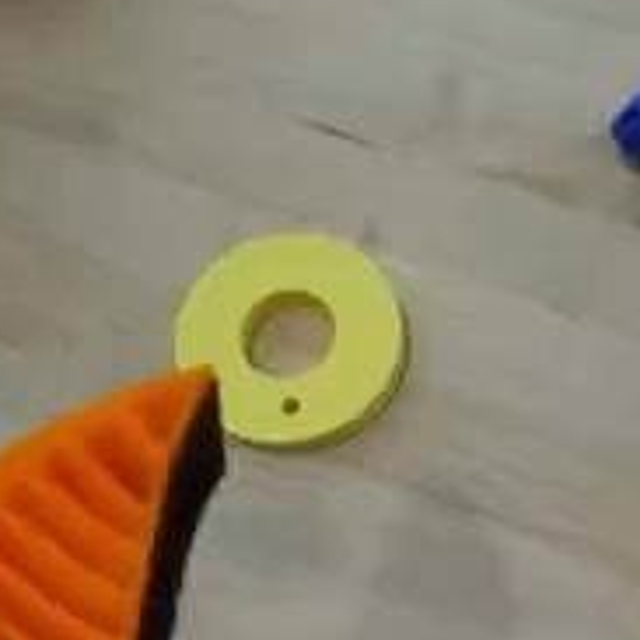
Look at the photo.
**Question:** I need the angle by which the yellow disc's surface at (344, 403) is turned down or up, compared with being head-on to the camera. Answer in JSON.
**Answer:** {"direction": "up", "degrees": 20}

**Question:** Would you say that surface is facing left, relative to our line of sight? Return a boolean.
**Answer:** true

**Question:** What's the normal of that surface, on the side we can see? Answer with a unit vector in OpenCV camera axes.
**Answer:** [-0.18, -0.40, -0.90]

